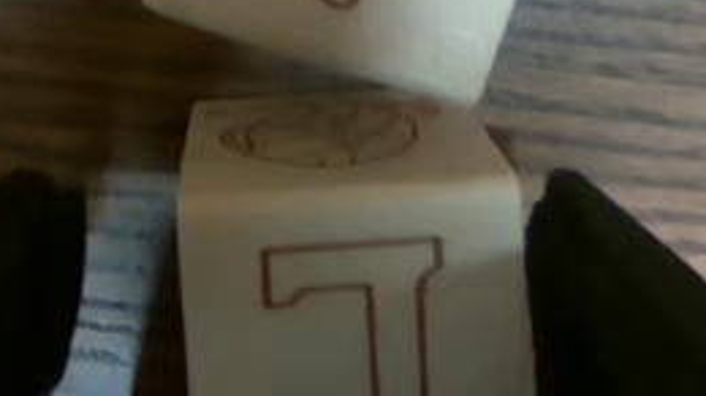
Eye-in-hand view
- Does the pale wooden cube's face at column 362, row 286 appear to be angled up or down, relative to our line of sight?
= down
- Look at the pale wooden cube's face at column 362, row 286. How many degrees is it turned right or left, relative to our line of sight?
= 7° right
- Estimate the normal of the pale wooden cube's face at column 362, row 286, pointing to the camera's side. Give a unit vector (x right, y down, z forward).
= [0.11, 0.27, -0.96]
